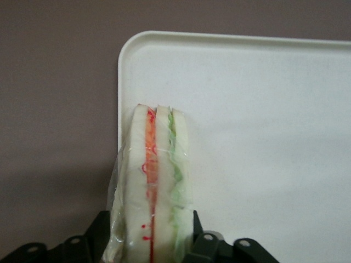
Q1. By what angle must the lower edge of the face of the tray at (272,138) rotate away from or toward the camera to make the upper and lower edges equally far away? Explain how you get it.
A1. Normal (right, down, forward): (0.12, -0.08, -0.99)
Result: Turn it 3 degrees away from the camera

